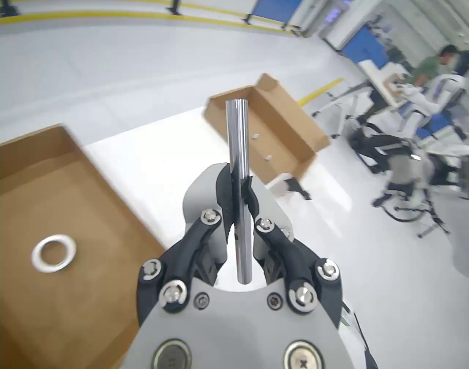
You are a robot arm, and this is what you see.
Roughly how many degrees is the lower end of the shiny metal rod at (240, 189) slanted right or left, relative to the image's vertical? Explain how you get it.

Ends: lower (244, 284); upper (236, 99)
Result: 3 deg right

